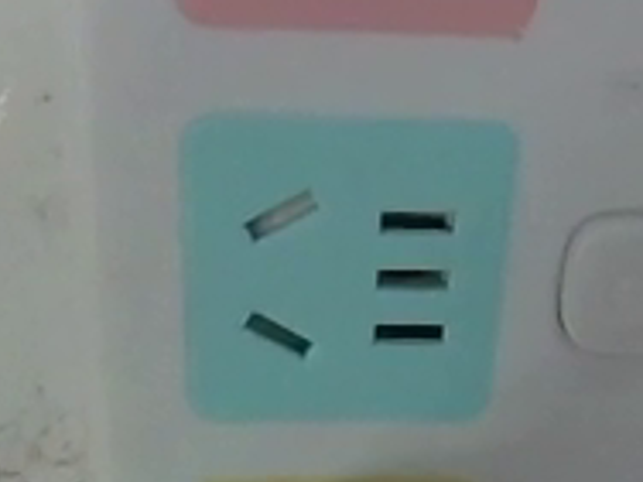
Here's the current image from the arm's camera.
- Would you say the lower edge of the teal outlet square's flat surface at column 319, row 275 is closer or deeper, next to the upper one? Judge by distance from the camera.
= deeper
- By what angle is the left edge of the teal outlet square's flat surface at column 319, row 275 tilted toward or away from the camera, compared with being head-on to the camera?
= 4° toward
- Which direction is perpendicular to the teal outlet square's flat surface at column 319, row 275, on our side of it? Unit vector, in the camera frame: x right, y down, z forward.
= (0.07, 0.36, -0.93)
